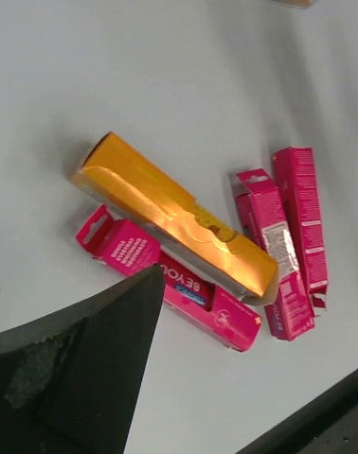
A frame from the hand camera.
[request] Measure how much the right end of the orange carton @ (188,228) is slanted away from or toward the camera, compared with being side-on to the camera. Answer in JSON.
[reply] {"direction": "away", "degrees": 21}
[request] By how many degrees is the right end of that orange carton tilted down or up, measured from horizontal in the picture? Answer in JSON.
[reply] {"direction": "down", "degrees": 37}
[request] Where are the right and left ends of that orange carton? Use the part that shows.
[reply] (278,295) and (88,153)
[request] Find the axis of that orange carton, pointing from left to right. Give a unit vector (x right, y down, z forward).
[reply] x=0.76, y=0.58, z=0.30
